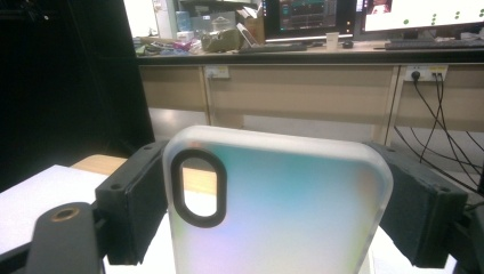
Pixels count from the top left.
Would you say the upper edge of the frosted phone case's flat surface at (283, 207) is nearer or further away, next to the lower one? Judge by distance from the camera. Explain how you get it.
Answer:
Normal (right, down, forward): x=-0.11, y=0.36, z=-0.92
Result: Nearer.
